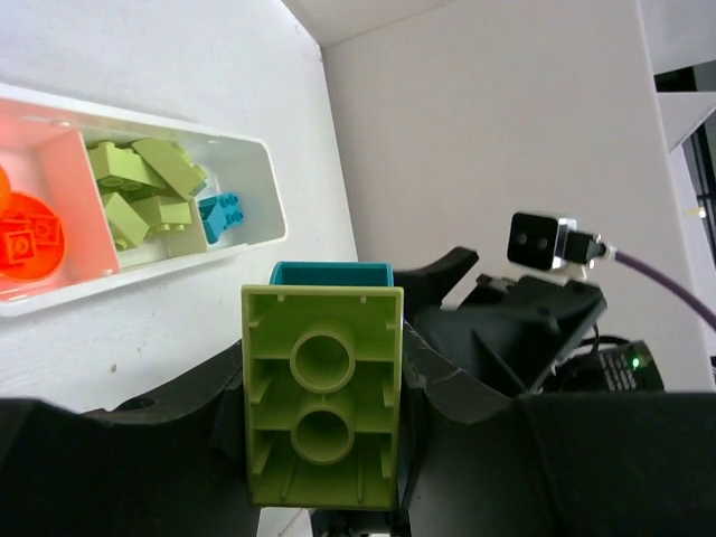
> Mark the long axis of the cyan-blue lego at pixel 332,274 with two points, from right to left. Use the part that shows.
393,275 and 270,274
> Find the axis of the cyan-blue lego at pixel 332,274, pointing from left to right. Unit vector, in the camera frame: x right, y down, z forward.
[1.00, 0.01, -0.04]
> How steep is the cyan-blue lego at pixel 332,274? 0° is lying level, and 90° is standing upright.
71 deg
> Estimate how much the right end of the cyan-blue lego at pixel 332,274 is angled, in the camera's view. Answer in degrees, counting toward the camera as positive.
6
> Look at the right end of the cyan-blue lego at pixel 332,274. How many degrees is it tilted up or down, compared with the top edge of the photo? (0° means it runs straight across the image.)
0 deg
